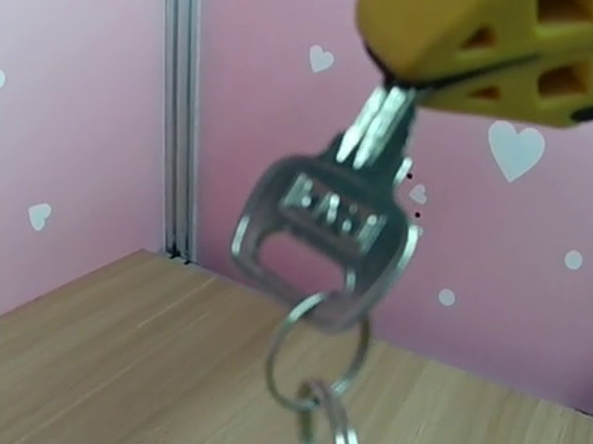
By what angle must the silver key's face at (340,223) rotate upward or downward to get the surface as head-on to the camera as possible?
turn it 11 deg down
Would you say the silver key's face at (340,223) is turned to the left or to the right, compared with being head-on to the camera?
left
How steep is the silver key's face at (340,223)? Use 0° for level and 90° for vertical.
61 deg
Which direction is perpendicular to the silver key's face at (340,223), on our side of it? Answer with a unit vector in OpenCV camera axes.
[-0.32, -0.18, -0.93]
